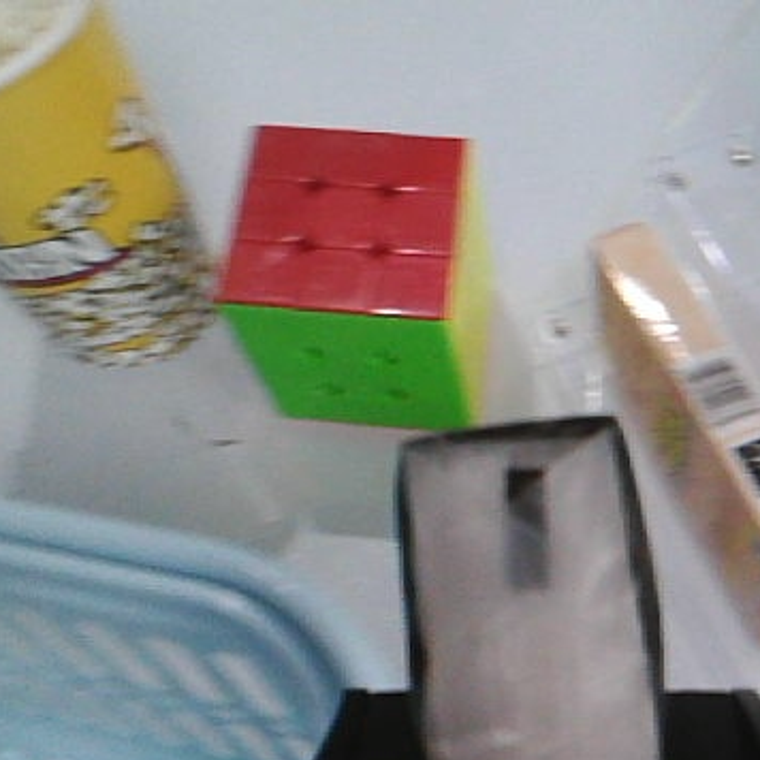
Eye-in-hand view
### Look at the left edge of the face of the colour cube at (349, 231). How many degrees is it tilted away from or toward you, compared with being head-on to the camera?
Away by 13°

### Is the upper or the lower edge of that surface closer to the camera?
Lower

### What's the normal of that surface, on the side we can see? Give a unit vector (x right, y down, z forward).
x=-0.15, y=-0.50, z=-0.85

